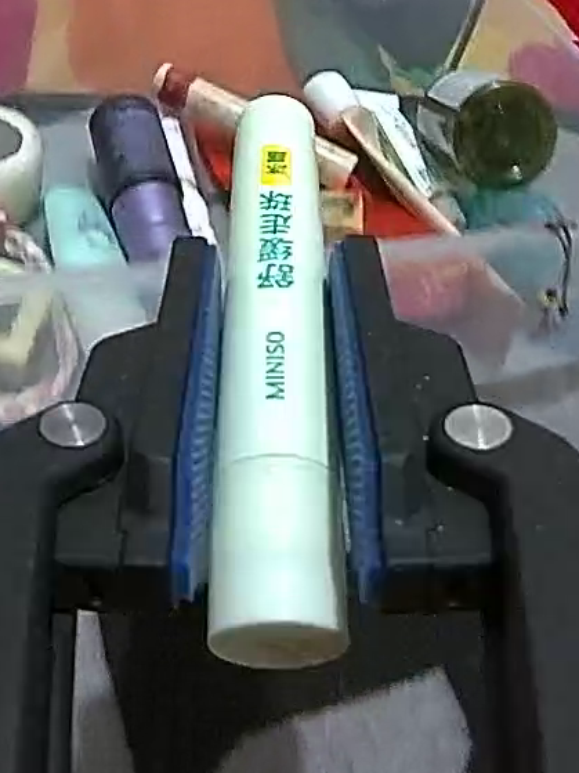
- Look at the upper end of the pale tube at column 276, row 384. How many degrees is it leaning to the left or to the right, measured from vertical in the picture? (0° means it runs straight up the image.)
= 0 degrees
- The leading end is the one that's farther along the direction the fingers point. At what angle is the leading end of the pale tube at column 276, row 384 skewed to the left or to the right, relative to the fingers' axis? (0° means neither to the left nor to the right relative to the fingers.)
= 0 degrees
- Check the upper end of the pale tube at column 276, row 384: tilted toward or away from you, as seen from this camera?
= away
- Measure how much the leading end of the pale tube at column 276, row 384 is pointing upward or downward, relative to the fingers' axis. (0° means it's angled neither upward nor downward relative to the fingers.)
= up by 20 degrees
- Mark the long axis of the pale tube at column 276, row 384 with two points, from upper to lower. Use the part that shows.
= column 275, row 94 and column 279, row 670
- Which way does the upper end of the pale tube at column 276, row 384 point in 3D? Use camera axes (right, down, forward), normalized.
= x=-0.02, y=-0.85, z=0.52
